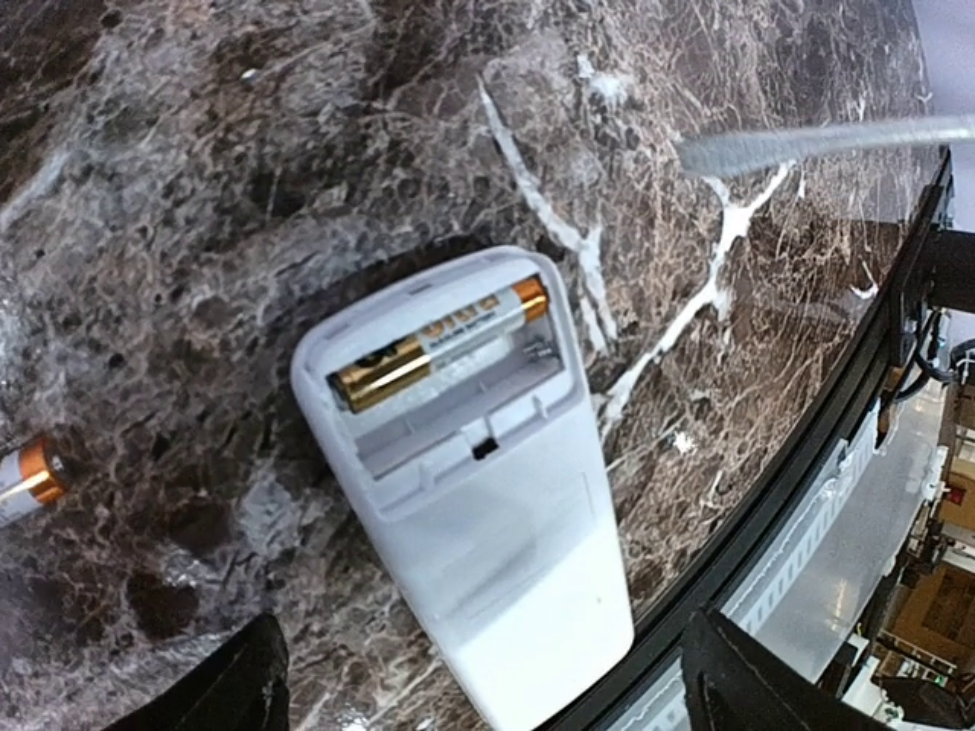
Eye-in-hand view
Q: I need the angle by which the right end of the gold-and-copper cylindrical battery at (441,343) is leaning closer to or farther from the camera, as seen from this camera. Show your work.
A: Ends: right (544,289); left (337,398)
Axis, left to right (right, down, forward): x=0.79, y=-0.45, z=0.41
Result: 22 degrees farther
